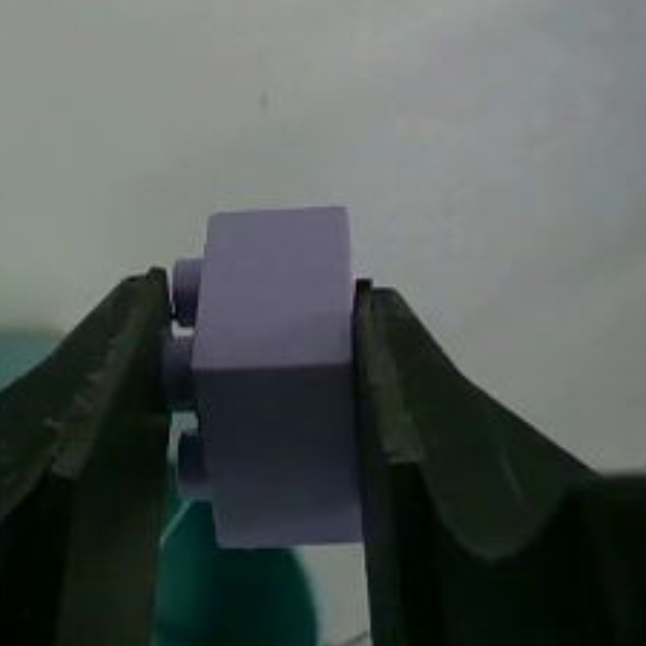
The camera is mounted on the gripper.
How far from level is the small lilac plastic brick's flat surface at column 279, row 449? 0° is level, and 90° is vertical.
25°
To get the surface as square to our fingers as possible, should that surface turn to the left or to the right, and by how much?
0°
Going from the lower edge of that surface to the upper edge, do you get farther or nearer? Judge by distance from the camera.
Nearer
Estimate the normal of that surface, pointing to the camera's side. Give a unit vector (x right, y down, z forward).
[0.01, 0.63, -0.78]
